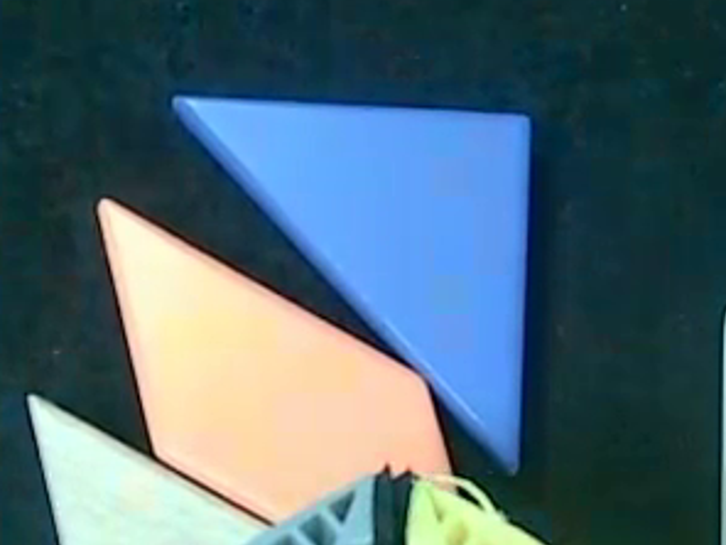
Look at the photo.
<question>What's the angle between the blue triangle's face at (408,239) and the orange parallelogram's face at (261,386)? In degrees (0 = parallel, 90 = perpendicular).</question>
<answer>2 deg</answer>
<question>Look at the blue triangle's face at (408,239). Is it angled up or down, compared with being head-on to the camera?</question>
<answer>Up</answer>
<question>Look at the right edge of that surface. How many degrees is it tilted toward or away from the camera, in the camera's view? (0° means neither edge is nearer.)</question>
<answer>1 deg toward the camera</answer>
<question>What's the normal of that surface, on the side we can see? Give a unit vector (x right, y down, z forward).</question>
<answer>(-0.06, -0.23, -0.97)</answer>
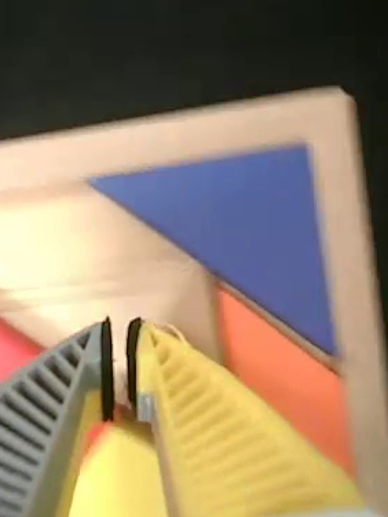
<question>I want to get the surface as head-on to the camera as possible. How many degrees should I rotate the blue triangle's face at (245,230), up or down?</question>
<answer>Turn it 5 deg up</answer>
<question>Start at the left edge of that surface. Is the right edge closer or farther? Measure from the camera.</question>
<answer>Farther</answer>
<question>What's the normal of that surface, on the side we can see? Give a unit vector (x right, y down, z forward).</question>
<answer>(0.15, 0.13, -0.98)</answer>
